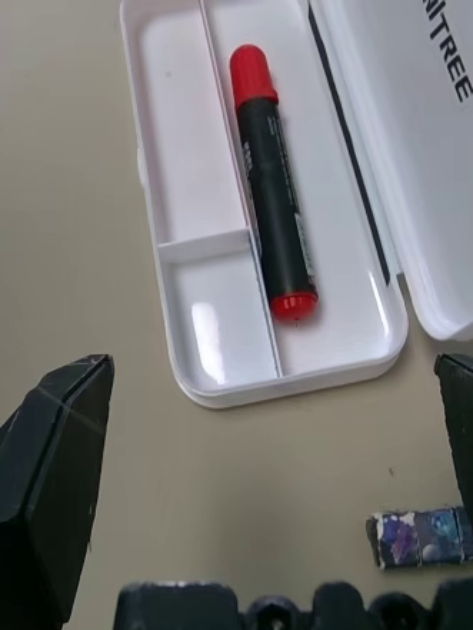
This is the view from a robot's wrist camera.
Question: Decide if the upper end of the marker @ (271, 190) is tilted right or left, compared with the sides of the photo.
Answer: Left

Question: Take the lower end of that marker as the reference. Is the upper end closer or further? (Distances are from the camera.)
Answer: Further

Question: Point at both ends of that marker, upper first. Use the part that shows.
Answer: (245, 45) and (295, 321)

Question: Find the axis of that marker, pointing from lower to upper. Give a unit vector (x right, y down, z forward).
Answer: x=-0.13, y=-0.92, z=0.36

